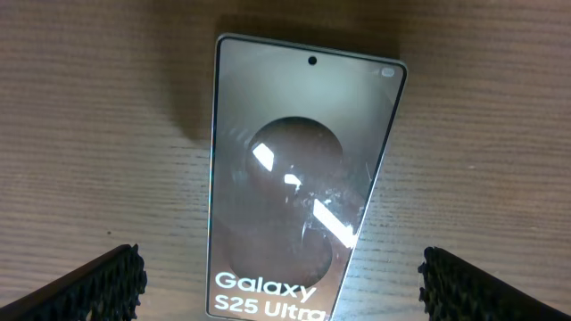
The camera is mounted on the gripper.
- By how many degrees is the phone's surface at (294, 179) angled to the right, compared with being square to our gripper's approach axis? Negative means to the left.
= -1
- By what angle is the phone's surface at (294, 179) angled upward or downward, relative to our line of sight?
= down by 27 degrees
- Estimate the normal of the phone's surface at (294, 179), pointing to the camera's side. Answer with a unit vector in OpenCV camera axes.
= x=-0.03, y=0.40, z=-0.92
